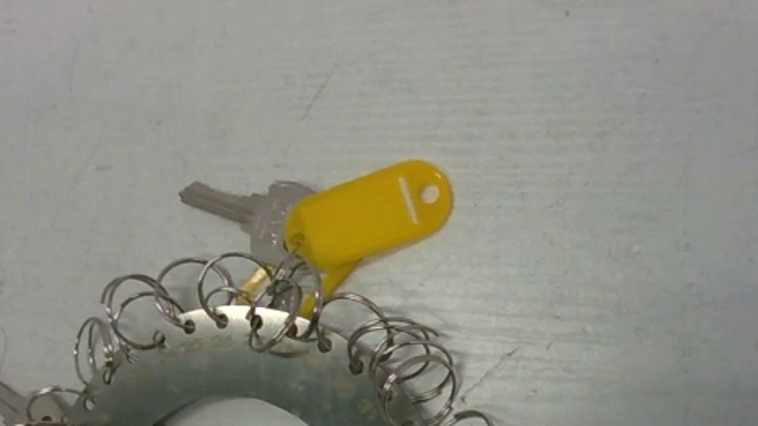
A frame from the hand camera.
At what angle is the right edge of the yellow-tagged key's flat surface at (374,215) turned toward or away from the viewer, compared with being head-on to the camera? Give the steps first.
Normal (right, down, forward): [-0.25, -0.18, -0.95]
Result: 15° toward.

